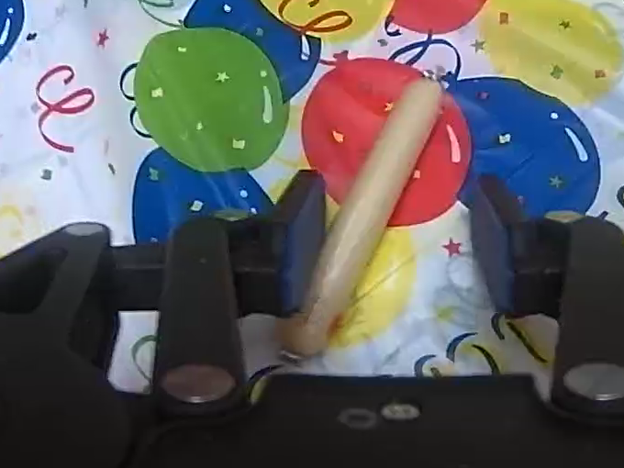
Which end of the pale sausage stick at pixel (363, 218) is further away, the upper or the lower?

Upper.

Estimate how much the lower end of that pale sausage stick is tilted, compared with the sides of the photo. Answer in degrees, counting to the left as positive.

26

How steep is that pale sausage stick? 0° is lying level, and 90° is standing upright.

6 degrees.

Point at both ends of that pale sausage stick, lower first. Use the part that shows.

(295, 356) and (429, 78)

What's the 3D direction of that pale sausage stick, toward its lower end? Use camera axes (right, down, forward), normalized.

[-0.43, 0.82, -0.37]

